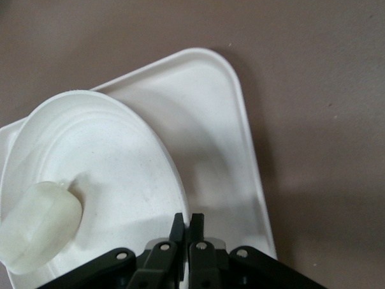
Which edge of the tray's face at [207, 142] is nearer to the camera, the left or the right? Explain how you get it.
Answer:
Normal (right, down, forward): x=-0.49, y=0.06, z=-0.87
Result: right
